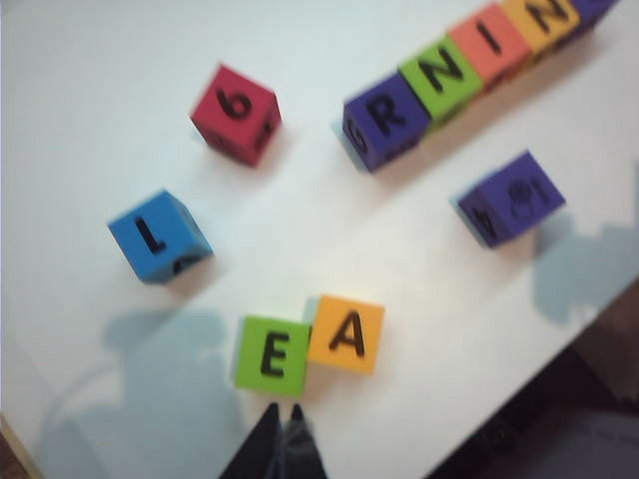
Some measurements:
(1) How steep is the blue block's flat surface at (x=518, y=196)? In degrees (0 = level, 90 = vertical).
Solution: 1°.
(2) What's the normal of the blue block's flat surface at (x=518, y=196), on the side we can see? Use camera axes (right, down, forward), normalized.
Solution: x=0.00, y=-0.13, z=-0.99
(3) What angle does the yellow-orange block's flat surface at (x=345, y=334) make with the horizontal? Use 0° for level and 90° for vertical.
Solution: 2°.
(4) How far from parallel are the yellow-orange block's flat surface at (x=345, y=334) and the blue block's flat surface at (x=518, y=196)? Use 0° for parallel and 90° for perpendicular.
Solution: 2°.
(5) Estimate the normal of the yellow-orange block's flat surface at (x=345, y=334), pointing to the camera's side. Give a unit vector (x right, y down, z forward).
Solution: x=-0.01, y=-0.17, z=-0.99
